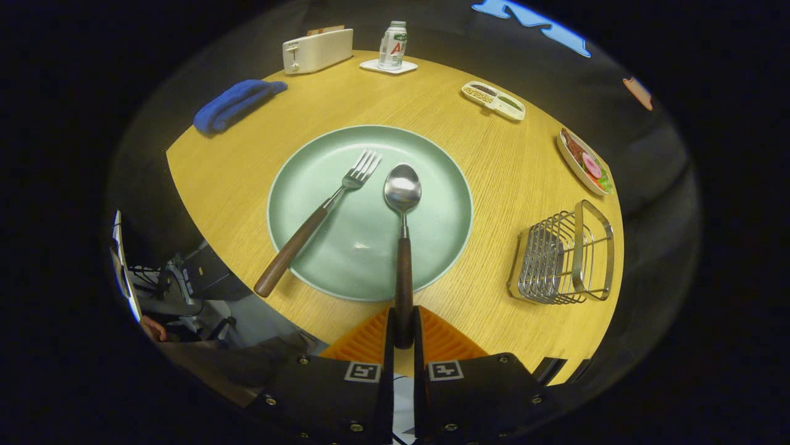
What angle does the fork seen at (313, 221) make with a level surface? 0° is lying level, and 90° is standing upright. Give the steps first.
Ends: upper (379, 154); lower (259, 294)
Axis, lower to upper (right, down, forward): [0.36, -0.72, 0.60]
Up: [0.10, -0.38, -0.92]
Result: 14 deg
